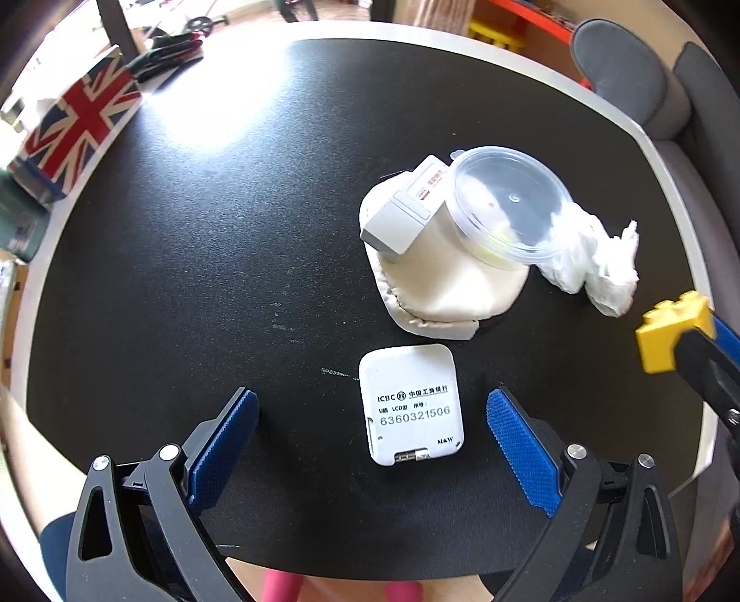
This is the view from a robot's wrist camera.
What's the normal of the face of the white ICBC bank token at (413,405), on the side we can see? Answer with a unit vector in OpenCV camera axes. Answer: (0.04, -0.31, -0.95)
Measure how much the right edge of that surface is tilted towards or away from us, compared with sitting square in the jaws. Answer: 2 degrees away.
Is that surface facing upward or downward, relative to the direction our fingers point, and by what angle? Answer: 31 degrees up.
